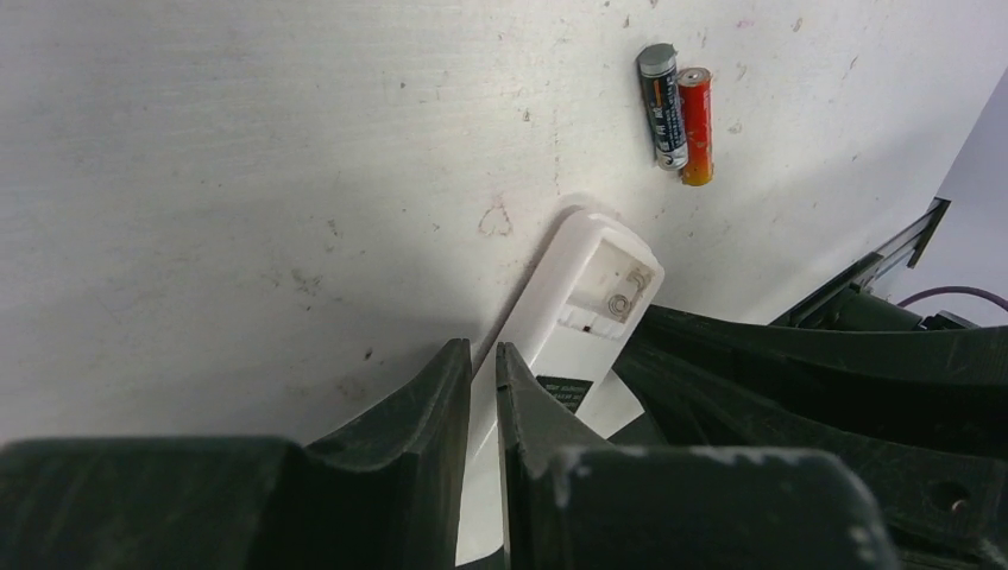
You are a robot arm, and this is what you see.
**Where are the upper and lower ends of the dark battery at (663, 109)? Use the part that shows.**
(653, 45) and (673, 170)

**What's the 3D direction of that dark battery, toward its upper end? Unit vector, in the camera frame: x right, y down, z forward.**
(-0.36, -0.55, -0.75)

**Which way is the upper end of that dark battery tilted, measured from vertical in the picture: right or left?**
left

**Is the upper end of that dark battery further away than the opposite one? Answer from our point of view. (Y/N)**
N

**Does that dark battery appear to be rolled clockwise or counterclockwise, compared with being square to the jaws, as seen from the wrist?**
counterclockwise

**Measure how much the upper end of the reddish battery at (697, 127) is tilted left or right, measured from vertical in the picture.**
left by 4°

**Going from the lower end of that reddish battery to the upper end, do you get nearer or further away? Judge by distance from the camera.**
nearer

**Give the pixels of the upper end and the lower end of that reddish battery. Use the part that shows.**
(693, 67) and (701, 185)

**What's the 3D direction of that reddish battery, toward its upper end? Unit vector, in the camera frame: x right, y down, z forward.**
(-0.33, -0.60, -0.73)

